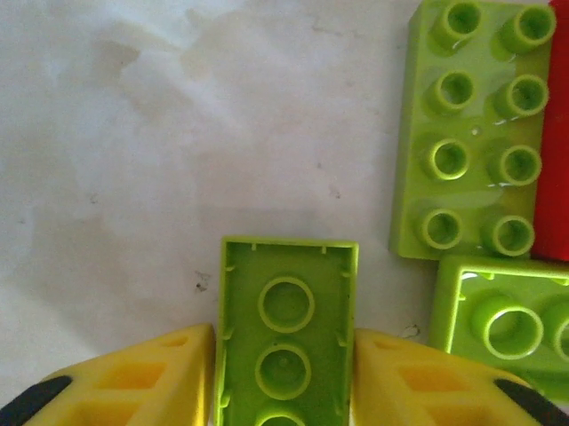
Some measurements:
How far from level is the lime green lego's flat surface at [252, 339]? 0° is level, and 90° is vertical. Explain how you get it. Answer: Normal (right, down, forward): (-0.03, 0.03, -1.00)
Up: (-0.01, 0.00, -1.00)
Result: 2 degrees
